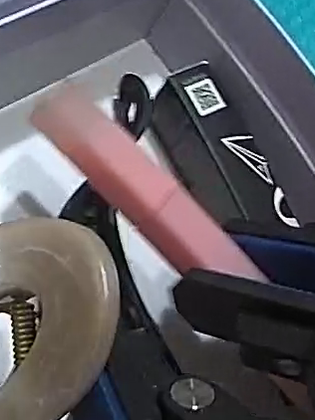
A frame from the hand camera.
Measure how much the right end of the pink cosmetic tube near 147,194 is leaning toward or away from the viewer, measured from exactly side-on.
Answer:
2 degrees away.
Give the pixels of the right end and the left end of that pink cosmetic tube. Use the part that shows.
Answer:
248,297 and 43,94
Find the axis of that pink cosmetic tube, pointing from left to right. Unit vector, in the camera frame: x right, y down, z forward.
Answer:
(0.72, 0.69, 0.07)
